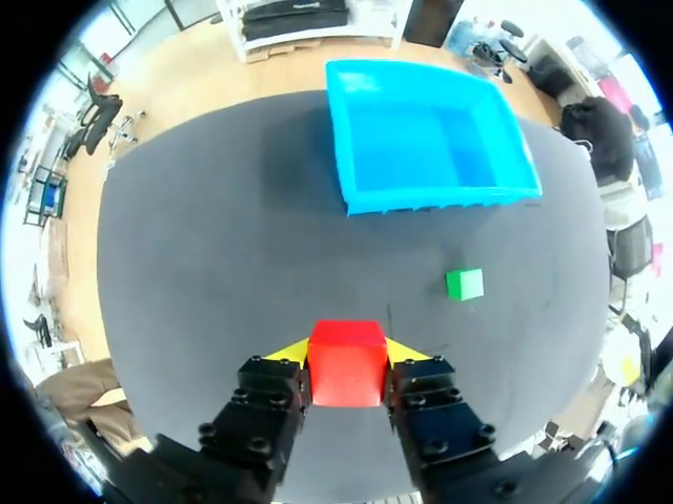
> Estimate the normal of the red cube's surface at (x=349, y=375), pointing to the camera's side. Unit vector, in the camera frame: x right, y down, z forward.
x=-0.07, y=-0.01, z=-1.00
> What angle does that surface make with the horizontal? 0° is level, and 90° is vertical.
7°
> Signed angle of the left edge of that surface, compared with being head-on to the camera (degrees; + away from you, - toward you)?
1
